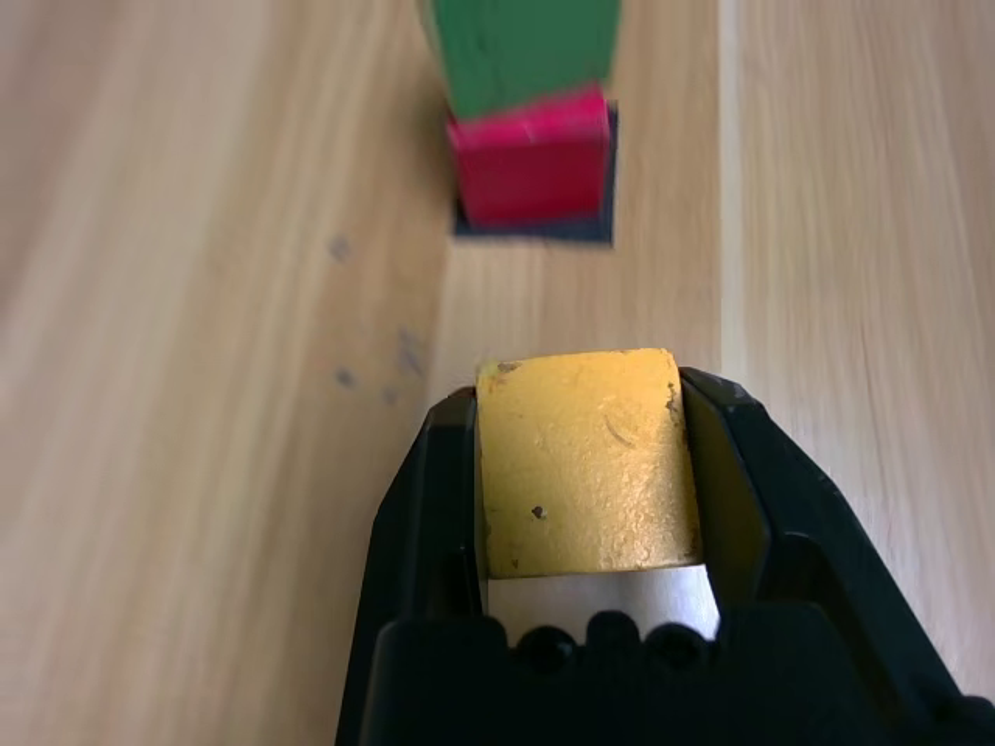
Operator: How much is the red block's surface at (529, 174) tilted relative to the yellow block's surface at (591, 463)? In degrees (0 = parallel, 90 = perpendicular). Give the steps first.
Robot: Normal (right, down, forward): x=0.05, y=0.95, z=-0.32
Other normal: x=-0.12, y=-0.32, z=-0.94
Result: 90°
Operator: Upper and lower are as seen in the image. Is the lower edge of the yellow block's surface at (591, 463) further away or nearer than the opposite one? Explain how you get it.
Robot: Normal (right, down, forward): x=-0.12, y=-0.32, z=-0.94
Result: Nearer
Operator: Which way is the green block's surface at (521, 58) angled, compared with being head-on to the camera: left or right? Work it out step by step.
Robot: Normal (right, down, forward): x=0.24, y=0.87, z=-0.42
Result: Right
